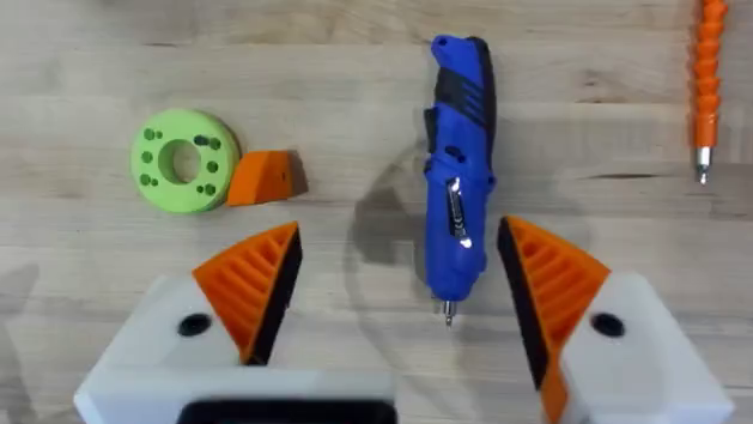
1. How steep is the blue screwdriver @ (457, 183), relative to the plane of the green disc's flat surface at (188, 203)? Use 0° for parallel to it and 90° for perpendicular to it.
3°.
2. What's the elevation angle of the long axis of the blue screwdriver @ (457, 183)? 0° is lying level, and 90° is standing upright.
3°.
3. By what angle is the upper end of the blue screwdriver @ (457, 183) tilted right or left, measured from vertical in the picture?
4° right.
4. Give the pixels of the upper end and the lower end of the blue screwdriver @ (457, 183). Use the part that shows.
(466, 35) and (449, 326)
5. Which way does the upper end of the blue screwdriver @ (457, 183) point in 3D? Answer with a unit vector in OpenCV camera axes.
(0.05, -1.00, -0.04)
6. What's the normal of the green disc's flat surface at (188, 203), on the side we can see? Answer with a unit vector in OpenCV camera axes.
(-0.11, 0.09, -0.99)
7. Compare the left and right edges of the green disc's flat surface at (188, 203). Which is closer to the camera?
The right edge.
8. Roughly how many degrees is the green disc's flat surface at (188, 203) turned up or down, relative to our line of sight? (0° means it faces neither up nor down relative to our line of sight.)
5° down.
